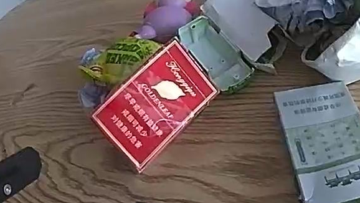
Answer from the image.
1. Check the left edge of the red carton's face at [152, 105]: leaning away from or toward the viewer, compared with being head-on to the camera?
toward
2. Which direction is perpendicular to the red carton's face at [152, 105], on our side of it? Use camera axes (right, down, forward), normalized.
[0.22, -0.07, -0.97]
